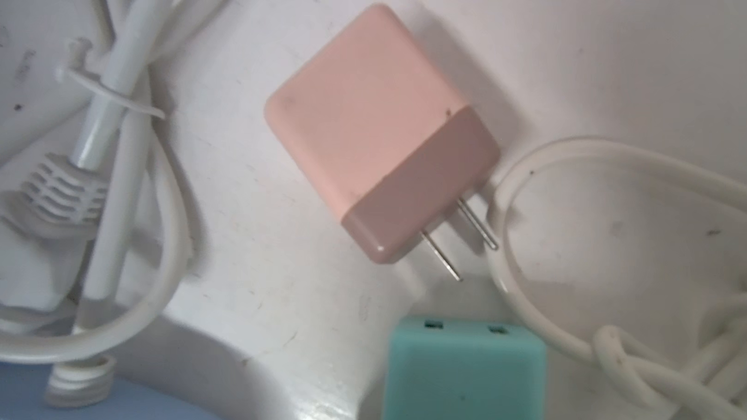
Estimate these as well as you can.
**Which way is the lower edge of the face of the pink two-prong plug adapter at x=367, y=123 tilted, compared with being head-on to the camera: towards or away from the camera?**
towards the camera

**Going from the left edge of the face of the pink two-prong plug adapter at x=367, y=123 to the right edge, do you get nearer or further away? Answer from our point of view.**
nearer

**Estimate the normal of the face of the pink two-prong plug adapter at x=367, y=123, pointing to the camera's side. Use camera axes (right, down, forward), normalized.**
[-0.28, -0.17, -0.95]

